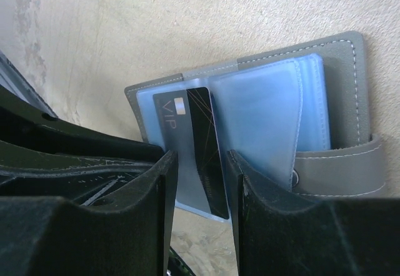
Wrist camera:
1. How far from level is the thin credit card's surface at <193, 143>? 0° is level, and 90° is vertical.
4°
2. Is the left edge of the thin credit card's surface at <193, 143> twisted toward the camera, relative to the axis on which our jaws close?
no
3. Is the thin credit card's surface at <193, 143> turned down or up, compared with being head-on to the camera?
down
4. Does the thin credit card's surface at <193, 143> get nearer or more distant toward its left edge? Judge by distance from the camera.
more distant
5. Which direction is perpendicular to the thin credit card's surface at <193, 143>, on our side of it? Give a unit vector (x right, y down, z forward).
x=-0.67, y=0.31, z=-0.67
